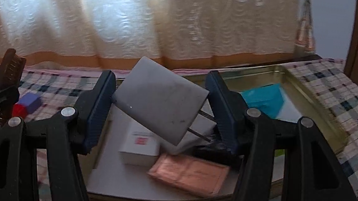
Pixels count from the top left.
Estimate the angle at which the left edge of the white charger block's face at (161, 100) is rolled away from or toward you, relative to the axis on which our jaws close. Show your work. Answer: Normal (right, down, forward): (-0.03, -0.26, -0.97)
Line between the fingertips: (0.99, -0.02, 0.10)
Result: away from me by 7 deg
